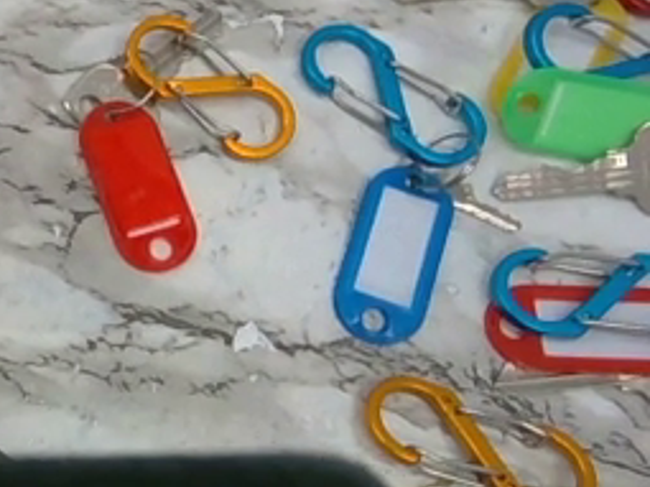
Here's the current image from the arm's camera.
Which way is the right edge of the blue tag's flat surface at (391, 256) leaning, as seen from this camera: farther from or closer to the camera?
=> farther from the camera
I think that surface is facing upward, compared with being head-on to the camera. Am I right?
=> yes
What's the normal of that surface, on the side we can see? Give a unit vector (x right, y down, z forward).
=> [0.28, -0.21, -0.94]
